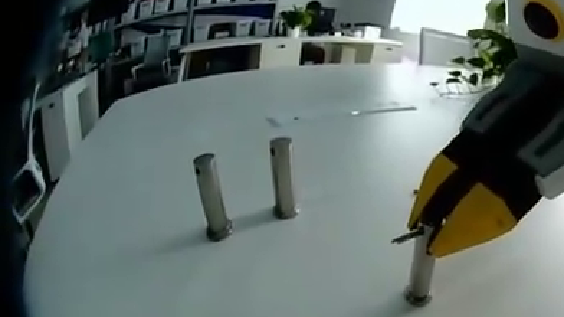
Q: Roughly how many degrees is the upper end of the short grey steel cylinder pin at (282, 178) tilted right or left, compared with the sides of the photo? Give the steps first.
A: Ends: upper (281, 137); lower (287, 218)
Result: 4 degrees left
